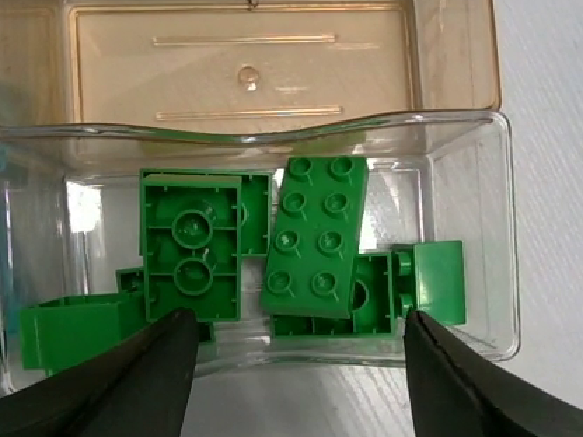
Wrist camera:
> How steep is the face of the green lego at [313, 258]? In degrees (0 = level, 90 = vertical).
19 degrees
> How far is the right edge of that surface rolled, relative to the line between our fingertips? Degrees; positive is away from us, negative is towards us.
-3
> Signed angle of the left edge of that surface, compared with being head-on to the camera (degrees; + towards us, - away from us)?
-4
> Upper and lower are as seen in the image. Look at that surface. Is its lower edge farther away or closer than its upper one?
Closer
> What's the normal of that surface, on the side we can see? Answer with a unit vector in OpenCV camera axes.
(-0.10, -0.38, -0.92)
